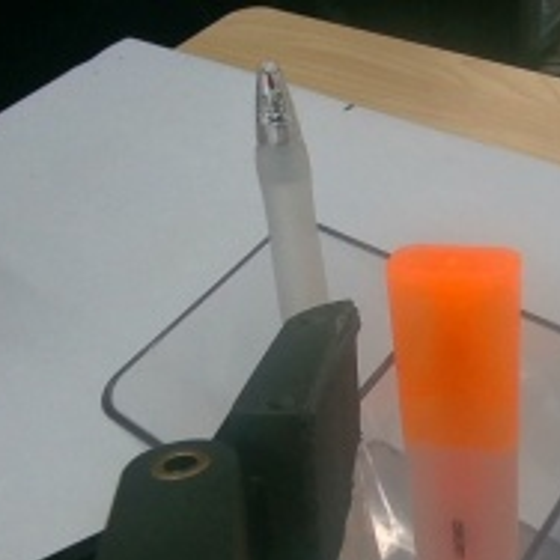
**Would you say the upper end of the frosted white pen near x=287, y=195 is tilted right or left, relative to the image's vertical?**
left

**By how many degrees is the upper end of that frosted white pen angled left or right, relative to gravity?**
right by 14 degrees

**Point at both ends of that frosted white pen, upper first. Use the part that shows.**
x=268, y=63 and x=304, y=315

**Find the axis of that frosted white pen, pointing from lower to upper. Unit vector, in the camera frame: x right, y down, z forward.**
(-0.14, -0.97, -0.22)

